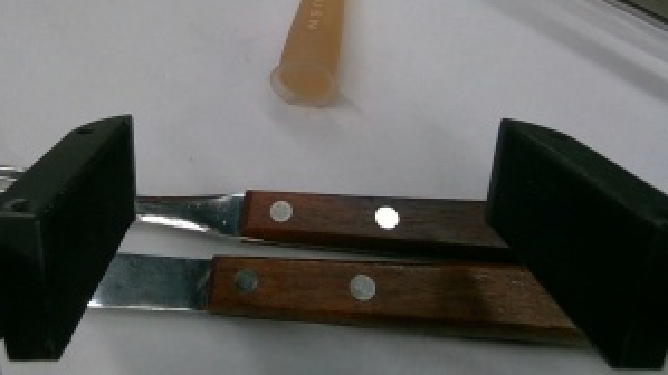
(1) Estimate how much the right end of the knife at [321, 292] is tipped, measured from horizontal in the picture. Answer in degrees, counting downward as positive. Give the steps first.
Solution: Ends: right [576, 306]; left [94, 278]
Result: 3
